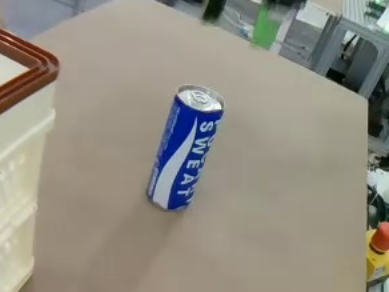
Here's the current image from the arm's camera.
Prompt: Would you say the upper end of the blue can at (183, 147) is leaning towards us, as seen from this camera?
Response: yes

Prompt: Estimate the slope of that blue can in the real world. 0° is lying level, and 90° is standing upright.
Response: 85 degrees

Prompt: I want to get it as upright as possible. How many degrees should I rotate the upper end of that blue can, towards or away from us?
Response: turn it 4 degrees towards us

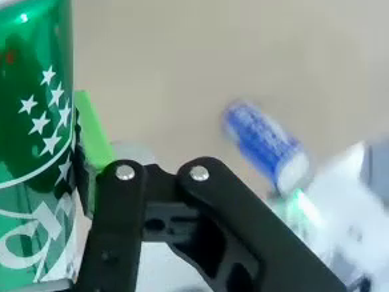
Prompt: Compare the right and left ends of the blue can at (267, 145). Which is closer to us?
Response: the right end

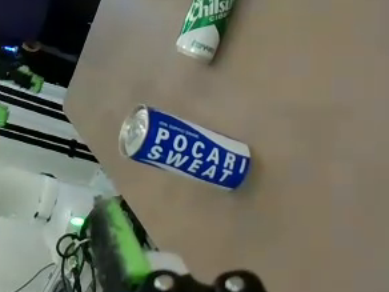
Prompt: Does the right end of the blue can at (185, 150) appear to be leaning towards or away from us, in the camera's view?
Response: away from us

